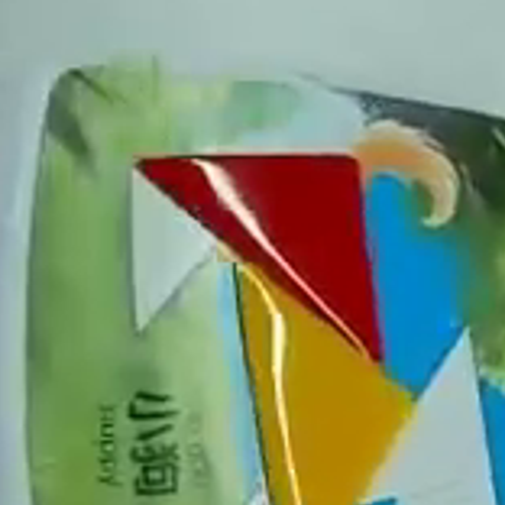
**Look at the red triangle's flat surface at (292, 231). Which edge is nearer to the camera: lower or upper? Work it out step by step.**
Normal (right, down, forward): [0.25, -0.31, -0.92]
Result: the lower edge

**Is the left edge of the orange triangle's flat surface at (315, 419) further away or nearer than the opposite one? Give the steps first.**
Normal (right, down, forward): [0.25, -0.29, -0.92]
Result: nearer

